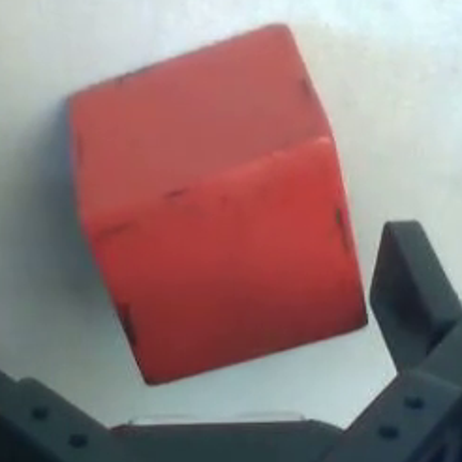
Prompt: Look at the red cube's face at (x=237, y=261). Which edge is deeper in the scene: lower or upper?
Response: the lower edge

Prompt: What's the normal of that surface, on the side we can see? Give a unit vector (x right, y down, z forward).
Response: x=0.15, y=0.57, z=-0.80

